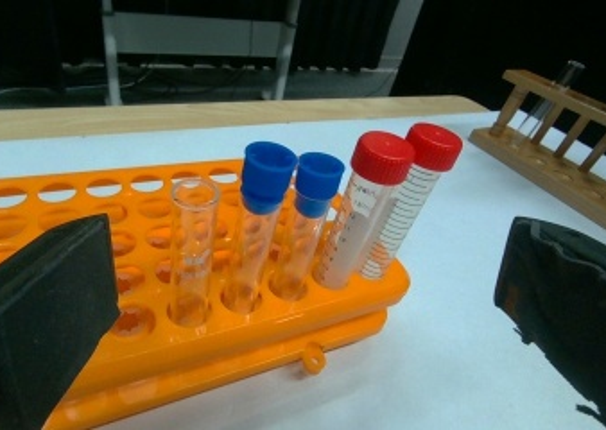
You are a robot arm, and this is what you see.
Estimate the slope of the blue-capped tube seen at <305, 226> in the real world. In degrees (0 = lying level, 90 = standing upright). 87°
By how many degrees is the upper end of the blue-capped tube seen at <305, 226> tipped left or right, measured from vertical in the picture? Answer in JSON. {"direction": "right", "degrees": 16}
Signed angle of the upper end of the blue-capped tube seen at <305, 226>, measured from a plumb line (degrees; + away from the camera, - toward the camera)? -3
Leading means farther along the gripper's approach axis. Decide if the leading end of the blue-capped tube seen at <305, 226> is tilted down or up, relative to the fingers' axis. down
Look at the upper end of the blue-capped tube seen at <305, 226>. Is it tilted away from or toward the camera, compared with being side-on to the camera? toward
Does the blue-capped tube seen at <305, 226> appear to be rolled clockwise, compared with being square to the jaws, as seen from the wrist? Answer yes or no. yes
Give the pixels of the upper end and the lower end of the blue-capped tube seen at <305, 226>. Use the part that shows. <326, 154> and <283, 298>
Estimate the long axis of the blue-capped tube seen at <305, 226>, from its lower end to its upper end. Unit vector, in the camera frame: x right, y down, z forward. (0.21, -0.74, -0.64)
